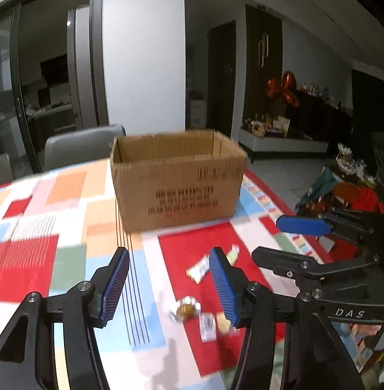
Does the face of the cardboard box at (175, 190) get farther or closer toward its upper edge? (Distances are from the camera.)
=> Closer.
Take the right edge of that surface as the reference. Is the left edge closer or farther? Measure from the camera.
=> Closer.
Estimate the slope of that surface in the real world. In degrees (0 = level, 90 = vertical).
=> 89 degrees.
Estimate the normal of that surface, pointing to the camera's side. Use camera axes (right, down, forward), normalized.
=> [0.27, 0.59, -0.76]
